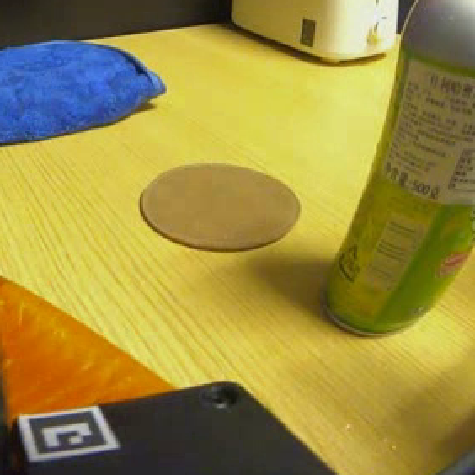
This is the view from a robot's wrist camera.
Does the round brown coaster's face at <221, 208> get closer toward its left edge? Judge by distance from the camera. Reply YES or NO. YES
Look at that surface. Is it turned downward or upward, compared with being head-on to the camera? up
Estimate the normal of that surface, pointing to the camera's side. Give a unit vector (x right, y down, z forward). (0.17, -0.78, -0.60)
